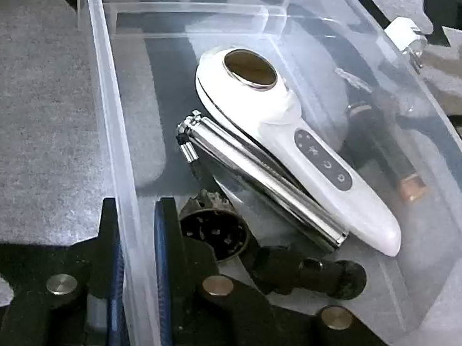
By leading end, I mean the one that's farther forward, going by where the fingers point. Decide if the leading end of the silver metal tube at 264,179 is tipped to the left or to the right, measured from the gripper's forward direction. To the left.
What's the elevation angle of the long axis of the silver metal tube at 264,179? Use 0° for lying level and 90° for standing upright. 2°.
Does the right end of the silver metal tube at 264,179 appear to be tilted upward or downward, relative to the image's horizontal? Downward.
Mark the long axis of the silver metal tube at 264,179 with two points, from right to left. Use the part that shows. 343,241 and 184,118
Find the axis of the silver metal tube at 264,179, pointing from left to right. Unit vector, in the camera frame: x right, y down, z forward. (0.79, 0.61, -0.08)
